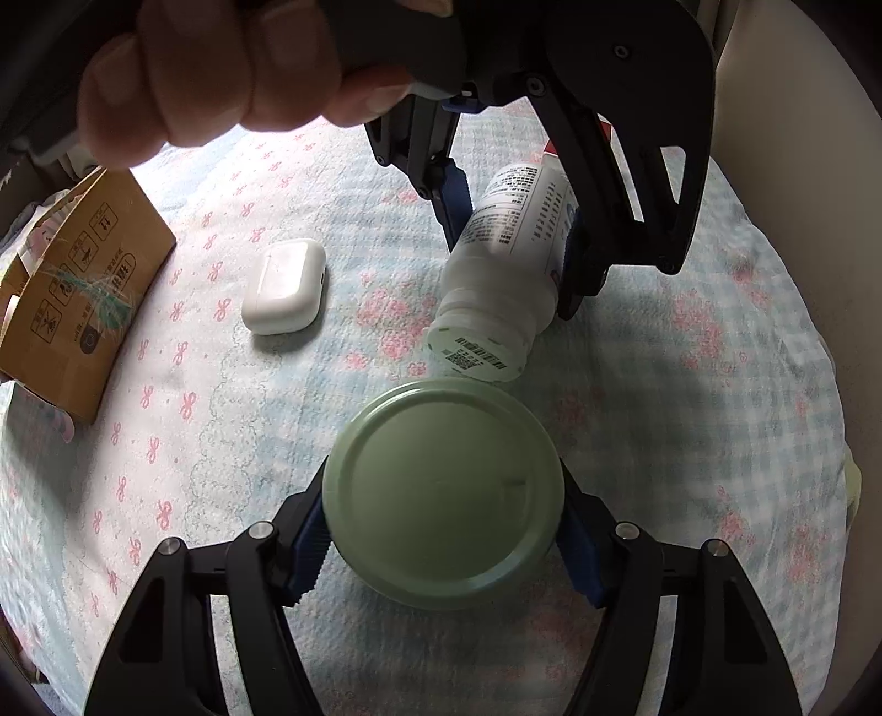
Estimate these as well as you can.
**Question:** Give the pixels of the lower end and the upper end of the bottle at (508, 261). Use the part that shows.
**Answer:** (467, 375) and (547, 149)

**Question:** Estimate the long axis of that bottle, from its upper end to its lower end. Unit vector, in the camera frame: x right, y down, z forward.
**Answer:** (-0.36, 0.89, -0.29)

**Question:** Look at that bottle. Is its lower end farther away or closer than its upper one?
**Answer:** Closer.

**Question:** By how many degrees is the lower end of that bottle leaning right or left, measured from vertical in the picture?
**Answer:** Left by 19°.

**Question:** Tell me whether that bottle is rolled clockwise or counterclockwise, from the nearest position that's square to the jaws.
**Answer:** Clockwise.

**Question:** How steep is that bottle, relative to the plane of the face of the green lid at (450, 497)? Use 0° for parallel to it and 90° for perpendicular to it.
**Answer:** 9°.

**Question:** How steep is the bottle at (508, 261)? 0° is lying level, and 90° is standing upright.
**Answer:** 8°.

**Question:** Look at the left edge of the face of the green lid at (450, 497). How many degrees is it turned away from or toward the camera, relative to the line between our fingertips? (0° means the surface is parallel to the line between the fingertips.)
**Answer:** Away by 2°.

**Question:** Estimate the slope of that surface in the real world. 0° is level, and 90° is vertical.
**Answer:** 1°.

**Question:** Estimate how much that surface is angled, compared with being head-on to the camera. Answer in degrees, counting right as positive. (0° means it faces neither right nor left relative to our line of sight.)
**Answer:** -1

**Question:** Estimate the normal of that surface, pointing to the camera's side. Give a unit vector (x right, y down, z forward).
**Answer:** (-0.04, -0.49, -0.87)

